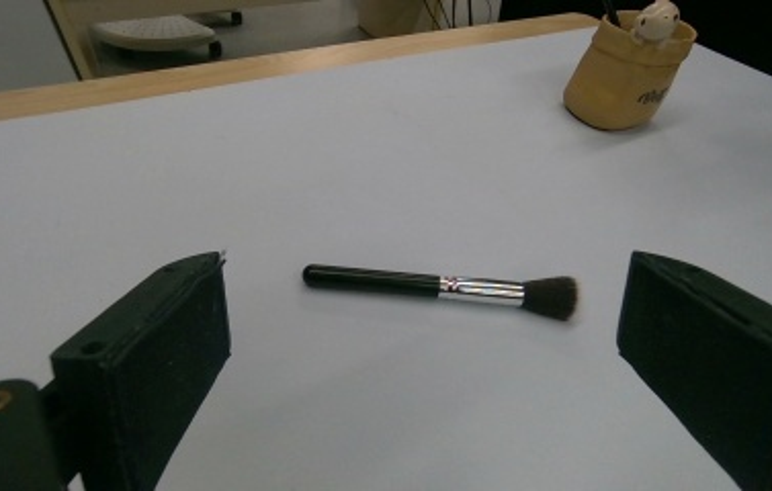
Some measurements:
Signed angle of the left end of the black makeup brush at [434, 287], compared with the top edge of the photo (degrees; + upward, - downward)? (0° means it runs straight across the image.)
6

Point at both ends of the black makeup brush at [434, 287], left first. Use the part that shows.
[303, 274] and [576, 300]

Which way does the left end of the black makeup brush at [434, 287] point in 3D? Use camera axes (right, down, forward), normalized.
x=-1.00, y=-0.09, z=0.01

